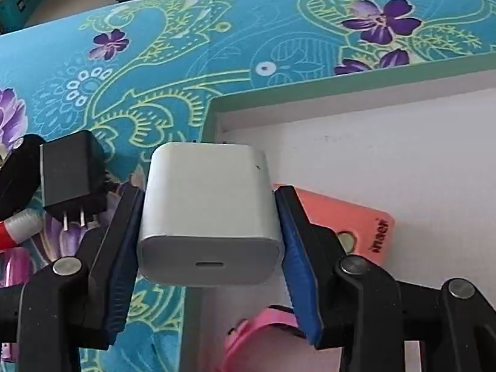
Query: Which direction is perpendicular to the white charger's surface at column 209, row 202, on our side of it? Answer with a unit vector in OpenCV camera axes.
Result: (0.08, -0.60, -0.80)
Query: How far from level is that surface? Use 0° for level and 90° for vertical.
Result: 16 deg
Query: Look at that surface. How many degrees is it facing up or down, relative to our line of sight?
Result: 34 deg up
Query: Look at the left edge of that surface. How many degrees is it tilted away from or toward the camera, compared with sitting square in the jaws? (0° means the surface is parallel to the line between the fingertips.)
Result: 0 deg
